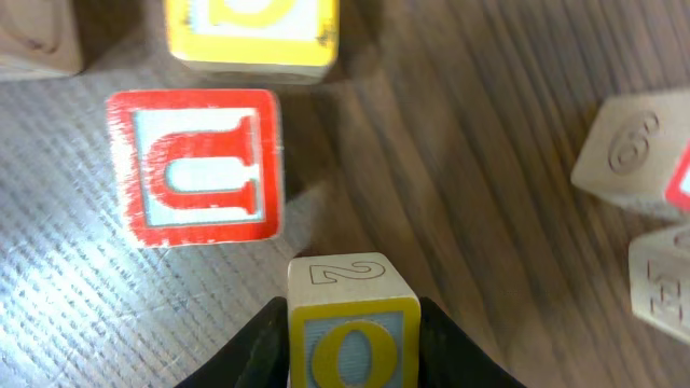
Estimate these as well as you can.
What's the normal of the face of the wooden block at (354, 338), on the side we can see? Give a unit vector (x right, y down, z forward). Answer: [0.10, 0.12, -0.99]
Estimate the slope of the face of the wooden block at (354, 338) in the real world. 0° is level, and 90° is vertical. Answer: 4°
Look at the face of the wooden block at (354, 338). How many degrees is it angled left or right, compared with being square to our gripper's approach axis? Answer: Right by 7°
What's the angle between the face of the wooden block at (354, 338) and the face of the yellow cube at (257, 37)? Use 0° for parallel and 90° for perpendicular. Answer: 5°
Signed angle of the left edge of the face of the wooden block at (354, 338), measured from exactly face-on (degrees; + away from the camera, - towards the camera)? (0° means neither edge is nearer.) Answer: -8
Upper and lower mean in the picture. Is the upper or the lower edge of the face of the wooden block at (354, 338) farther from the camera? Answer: The lower edge
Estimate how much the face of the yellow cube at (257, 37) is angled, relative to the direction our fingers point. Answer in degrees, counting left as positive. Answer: -10
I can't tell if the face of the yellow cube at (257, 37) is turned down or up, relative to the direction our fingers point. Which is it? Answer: Up
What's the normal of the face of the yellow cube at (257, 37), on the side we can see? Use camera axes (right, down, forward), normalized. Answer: [0.15, 0.18, -0.97]
